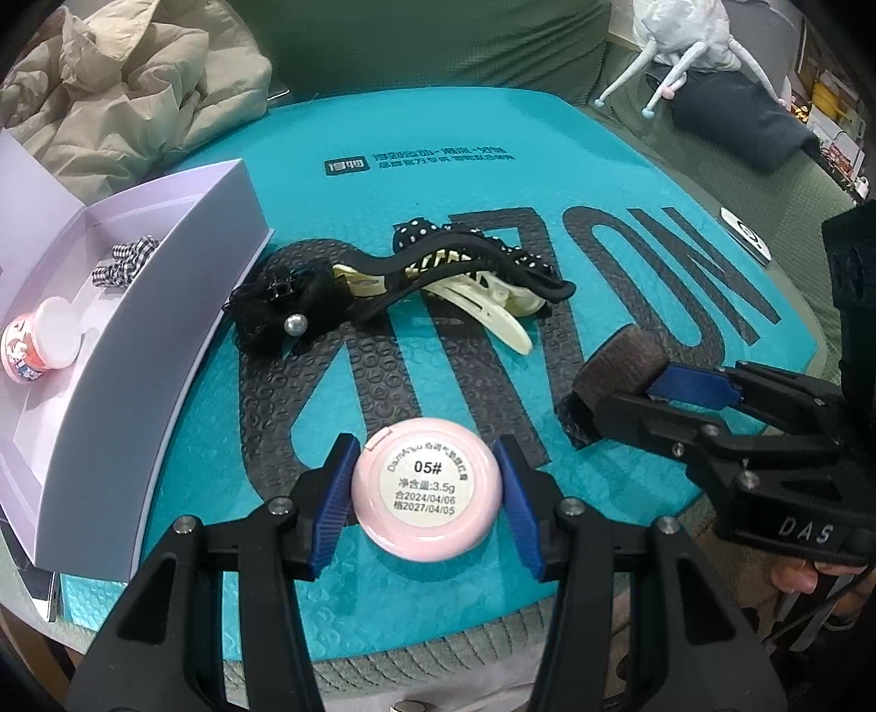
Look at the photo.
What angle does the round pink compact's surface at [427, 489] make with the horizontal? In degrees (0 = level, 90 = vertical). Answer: 3 deg
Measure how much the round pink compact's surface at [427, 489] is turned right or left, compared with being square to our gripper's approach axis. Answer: 2 deg right
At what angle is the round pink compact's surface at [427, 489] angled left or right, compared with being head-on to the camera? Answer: 2 deg right
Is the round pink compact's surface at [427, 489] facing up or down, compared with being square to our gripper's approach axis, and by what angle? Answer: 45 deg up
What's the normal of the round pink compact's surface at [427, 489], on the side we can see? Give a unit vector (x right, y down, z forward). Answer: (0.06, -0.49, -0.87)
